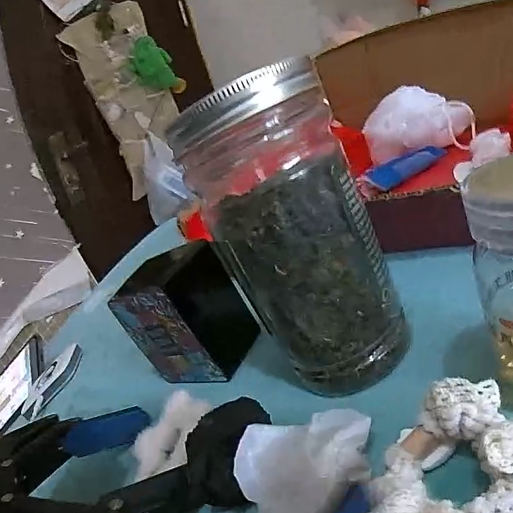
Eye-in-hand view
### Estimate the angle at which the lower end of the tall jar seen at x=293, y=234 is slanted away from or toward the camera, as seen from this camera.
away from the camera by 21 degrees

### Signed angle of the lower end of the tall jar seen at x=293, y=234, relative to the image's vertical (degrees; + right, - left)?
23

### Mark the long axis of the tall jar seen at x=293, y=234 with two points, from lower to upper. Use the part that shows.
x=365, y=387 and x=235, y=79

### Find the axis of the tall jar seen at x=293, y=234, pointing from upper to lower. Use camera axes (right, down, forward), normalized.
(0.45, 0.84, 0.32)

